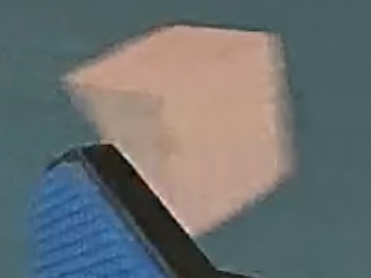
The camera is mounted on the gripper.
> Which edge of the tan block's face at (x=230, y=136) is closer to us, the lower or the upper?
Upper.
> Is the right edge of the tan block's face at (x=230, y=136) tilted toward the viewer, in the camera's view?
No.
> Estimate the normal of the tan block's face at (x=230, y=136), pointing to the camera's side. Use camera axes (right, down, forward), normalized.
[0.70, 0.17, -0.70]
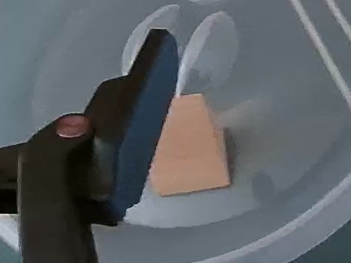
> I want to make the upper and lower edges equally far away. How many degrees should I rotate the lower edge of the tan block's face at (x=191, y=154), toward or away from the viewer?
Turn it toward the viewer by 24°.
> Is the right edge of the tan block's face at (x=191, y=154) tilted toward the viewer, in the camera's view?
Yes.
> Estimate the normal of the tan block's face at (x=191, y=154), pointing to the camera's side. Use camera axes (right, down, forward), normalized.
[-0.28, 0.35, -0.89]
